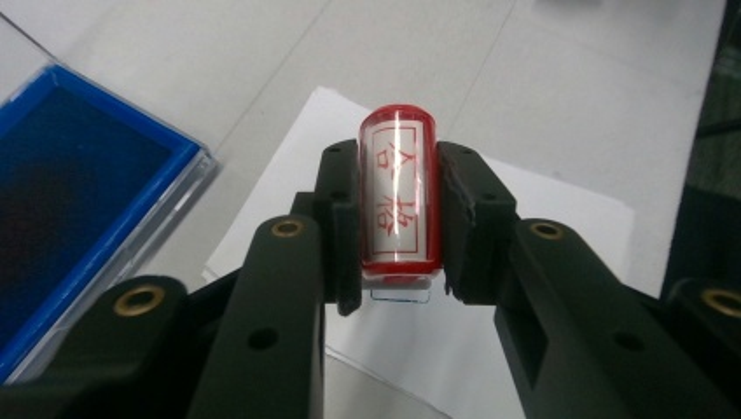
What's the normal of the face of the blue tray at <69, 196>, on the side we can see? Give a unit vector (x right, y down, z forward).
(0.03, -0.35, -0.94)

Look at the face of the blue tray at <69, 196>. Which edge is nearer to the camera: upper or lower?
The lower edge

